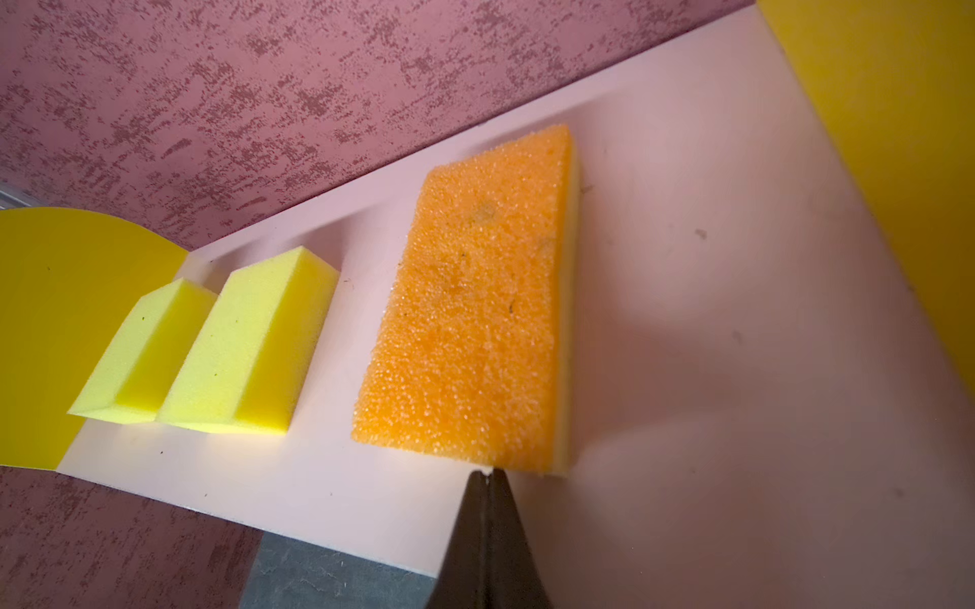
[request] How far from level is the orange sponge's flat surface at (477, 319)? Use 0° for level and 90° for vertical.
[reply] 2°
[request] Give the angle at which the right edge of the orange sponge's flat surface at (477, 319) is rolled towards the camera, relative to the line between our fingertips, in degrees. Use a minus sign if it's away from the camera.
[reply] 27
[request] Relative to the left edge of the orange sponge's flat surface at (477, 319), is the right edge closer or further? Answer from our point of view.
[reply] Closer
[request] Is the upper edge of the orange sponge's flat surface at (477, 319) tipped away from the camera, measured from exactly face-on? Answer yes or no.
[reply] Yes
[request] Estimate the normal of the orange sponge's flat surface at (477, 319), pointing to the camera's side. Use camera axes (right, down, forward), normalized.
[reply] x=-0.43, y=-0.44, z=-0.79
